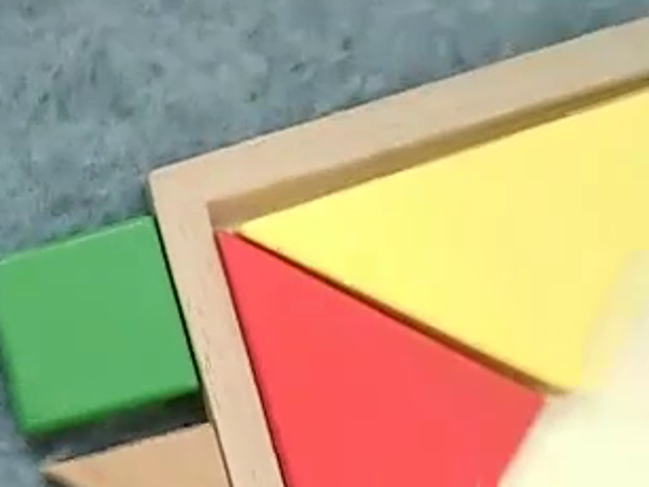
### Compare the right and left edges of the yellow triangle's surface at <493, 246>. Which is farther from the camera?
the right edge

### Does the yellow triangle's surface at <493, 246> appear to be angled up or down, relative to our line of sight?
up

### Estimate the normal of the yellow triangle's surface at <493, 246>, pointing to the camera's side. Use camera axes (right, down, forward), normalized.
[0.23, -0.26, -0.94]

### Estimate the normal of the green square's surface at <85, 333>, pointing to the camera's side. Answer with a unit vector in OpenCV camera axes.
[0.24, -0.25, -0.94]

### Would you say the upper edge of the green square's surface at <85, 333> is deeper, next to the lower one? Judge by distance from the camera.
yes

